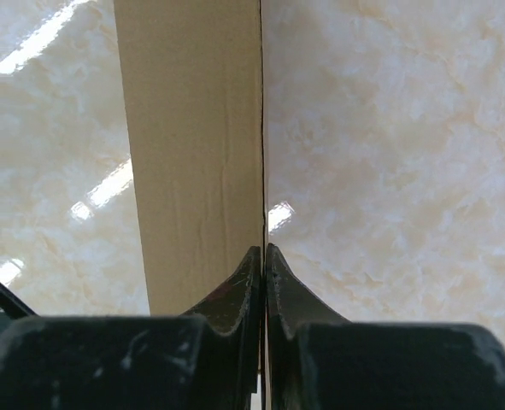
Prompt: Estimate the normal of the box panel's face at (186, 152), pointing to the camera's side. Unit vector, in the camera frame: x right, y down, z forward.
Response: x=-0.04, y=0.27, z=-0.96

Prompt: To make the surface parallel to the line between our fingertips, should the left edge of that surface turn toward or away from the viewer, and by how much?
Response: 0°

